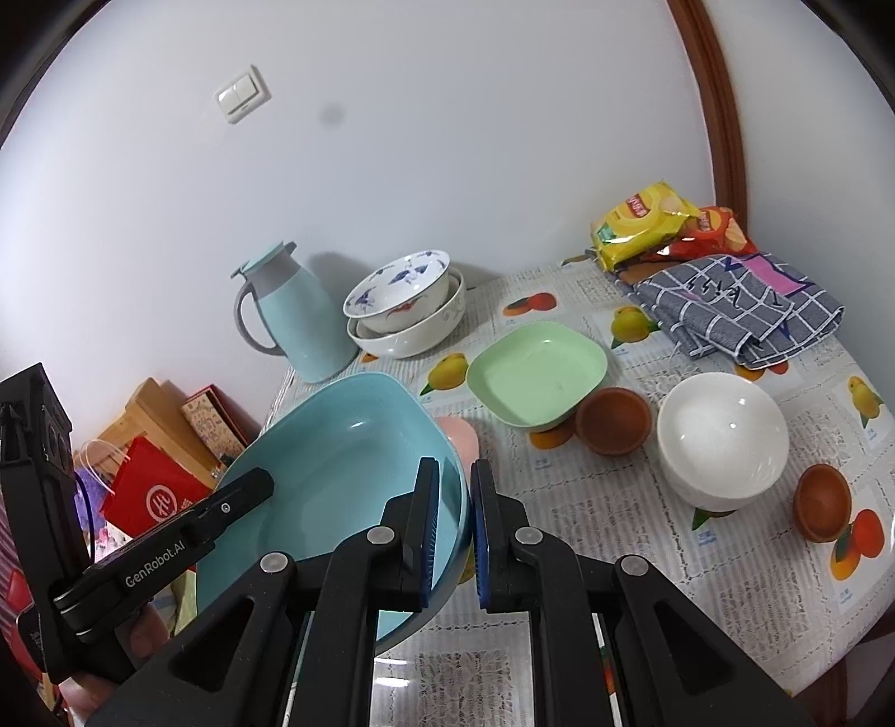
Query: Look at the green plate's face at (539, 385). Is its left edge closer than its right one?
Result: no
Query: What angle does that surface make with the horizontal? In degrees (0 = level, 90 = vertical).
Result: 0°
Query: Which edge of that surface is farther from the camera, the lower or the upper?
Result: upper
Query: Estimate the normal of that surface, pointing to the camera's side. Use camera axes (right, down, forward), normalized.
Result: [-0.35, -0.72, -0.60]
